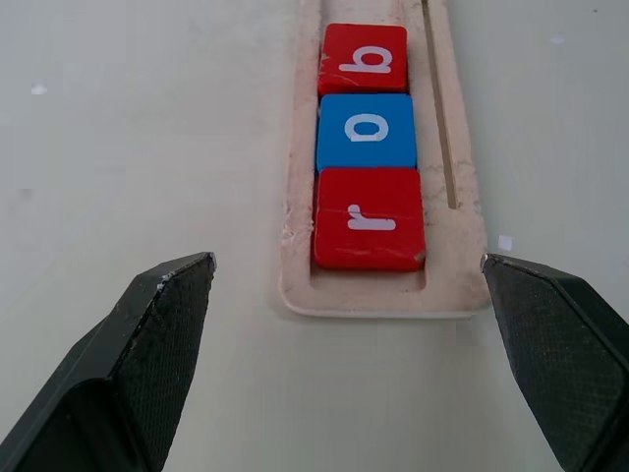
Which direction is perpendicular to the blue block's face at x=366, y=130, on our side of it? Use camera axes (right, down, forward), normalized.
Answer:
[-0.07, -0.43, -0.90]
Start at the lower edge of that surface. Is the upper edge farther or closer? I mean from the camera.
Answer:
Farther.
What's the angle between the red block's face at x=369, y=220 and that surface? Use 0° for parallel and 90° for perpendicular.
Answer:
1 degree.
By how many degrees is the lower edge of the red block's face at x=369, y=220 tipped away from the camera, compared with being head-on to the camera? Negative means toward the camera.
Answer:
-27
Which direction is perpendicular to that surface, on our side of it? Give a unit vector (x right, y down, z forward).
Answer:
[-0.06, -0.43, -0.90]
